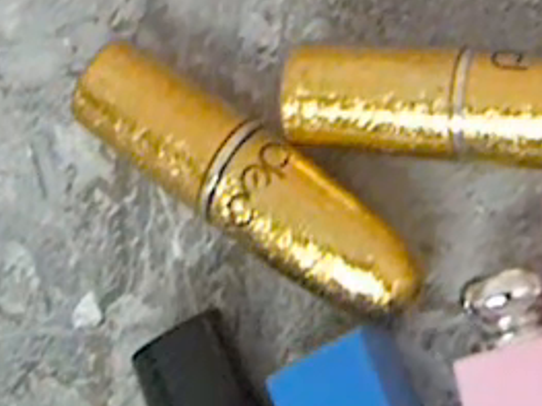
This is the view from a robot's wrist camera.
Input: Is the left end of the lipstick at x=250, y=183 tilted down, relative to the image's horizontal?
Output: No.
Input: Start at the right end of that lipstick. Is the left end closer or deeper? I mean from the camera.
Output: Deeper.
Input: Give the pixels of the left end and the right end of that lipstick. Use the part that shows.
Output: x=88, y=65 and x=412, y=302
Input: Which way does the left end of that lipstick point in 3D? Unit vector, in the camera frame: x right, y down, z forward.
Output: x=-0.78, y=-0.53, z=0.32
